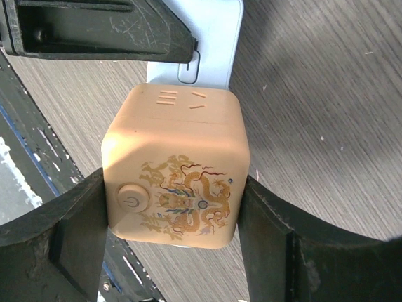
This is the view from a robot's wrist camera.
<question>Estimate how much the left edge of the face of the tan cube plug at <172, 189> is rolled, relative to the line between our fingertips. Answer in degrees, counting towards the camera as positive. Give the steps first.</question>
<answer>Normal (right, down, forward): [-0.03, 0.50, -0.87]
Line between the fingertips: [1.00, 0.00, 0.07]
Result: -5</answer>
